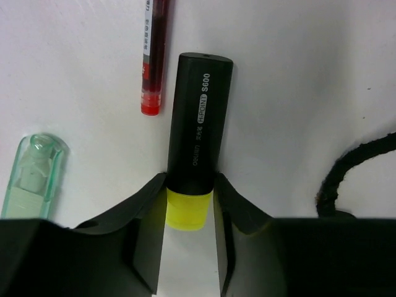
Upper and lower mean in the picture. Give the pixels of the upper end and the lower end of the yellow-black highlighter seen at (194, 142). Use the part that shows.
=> (207, 54) and (182, 230)
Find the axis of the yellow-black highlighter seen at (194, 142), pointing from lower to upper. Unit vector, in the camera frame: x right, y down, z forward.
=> x=0.13, y=-0.88, z=-0.46
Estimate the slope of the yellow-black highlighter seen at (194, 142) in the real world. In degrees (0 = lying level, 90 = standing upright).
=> 5 degrees
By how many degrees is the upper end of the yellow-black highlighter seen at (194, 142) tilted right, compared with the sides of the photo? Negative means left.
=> 8
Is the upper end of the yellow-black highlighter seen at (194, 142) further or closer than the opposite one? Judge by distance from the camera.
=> closer
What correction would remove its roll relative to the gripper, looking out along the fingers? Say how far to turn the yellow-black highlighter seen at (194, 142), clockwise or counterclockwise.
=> turn it 9 degrees counterclockwise
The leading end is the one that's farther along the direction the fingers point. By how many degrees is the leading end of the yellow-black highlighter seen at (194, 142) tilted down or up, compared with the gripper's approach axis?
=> 68 degrees up
